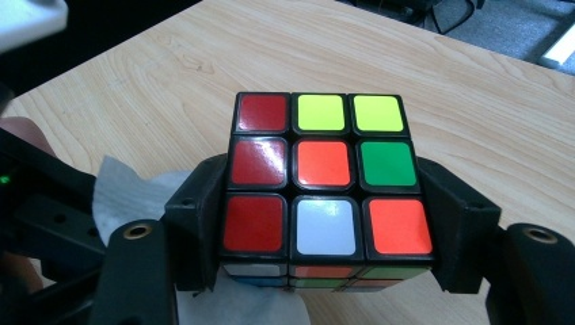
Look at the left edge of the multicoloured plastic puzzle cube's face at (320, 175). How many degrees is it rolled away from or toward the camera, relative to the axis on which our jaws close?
away by 1 deg
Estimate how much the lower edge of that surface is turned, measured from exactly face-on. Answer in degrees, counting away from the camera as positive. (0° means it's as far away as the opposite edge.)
-29
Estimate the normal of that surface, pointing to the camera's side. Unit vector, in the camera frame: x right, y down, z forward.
x=0.00, y=-0.52, z=-0.85
